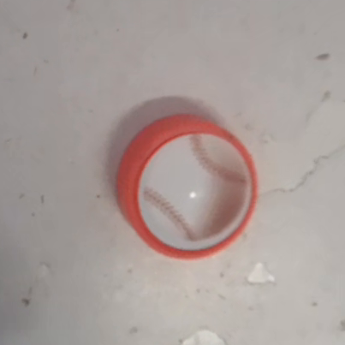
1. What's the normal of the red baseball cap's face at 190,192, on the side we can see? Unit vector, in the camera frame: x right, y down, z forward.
[0.29, 0.21, -0.93]
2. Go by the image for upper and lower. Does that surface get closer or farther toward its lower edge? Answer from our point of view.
farther
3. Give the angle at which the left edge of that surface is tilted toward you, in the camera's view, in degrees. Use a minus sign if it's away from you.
19
